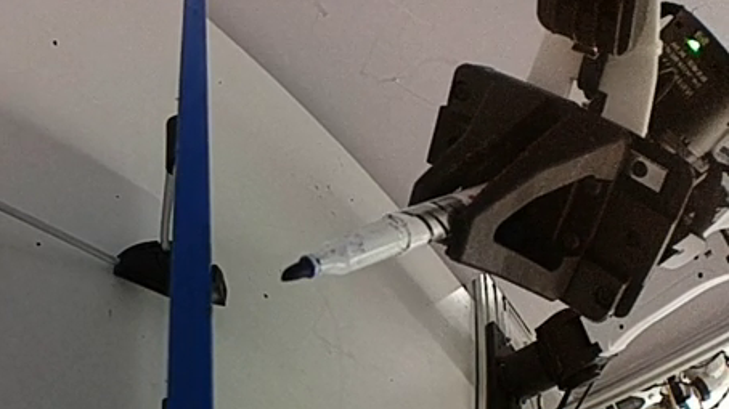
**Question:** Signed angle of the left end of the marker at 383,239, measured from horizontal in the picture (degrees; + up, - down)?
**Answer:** -24

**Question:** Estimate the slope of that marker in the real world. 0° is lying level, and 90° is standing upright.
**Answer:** 21 degrees

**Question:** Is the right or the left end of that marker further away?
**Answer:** the right end

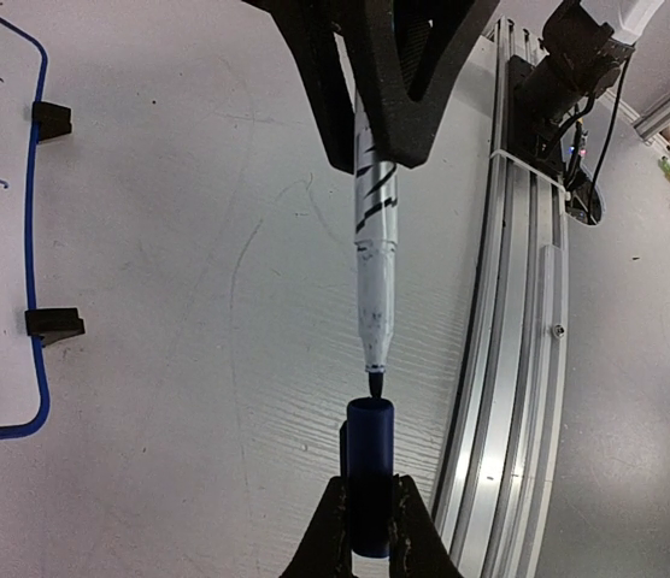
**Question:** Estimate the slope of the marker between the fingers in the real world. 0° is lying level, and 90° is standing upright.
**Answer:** 19 degrees

